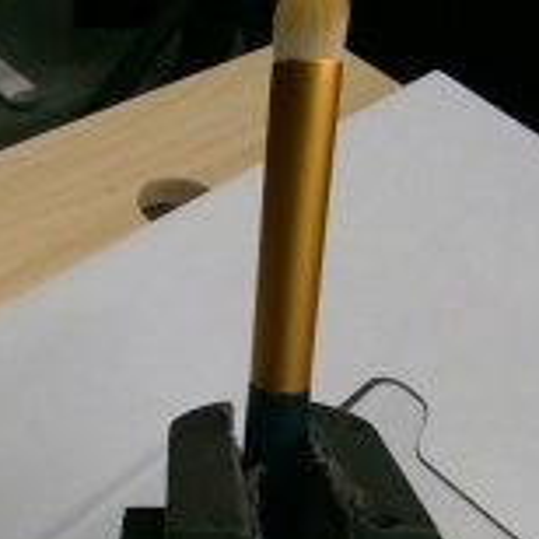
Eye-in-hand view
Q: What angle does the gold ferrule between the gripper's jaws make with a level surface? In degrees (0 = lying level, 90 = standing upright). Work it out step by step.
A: Ends: upper x=308, y=60; lower x=281, y=391
Axis, lower to upper (right, down, forward): [0.07, -1.00, 0.01]
Up: [0.30, -0.72, -0.63]
Result: 47 deg
